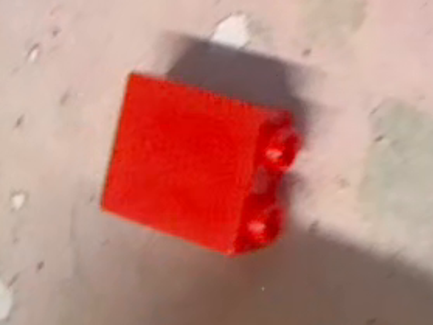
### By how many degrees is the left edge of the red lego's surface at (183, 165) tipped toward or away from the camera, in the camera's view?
away from the camera by 32°

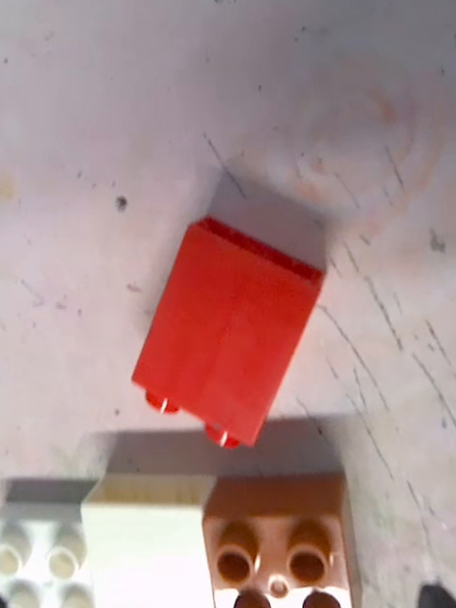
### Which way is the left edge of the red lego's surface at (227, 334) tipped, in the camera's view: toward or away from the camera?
away from the camera

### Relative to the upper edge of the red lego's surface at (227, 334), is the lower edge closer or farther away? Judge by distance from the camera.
farther away

